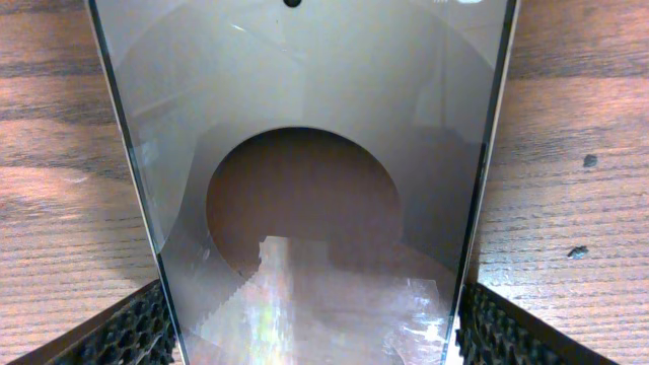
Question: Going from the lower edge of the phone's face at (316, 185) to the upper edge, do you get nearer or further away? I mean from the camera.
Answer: Nearer.

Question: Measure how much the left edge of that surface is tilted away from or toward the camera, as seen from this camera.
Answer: 3 degrees away from the camera.

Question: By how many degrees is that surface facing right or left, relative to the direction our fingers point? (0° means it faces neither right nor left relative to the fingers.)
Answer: 1 degree left.

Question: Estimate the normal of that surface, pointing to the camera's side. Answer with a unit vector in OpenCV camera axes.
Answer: x=-0.02, y=0.38, z=-0.92

